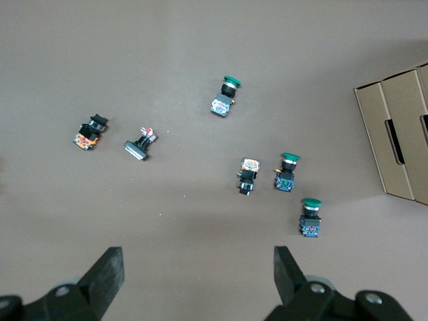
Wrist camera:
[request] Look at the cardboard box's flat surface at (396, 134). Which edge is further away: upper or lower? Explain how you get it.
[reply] Normal (right, down, forward): (-0.95, 0.32, 0.01)
Result: The lower edge.
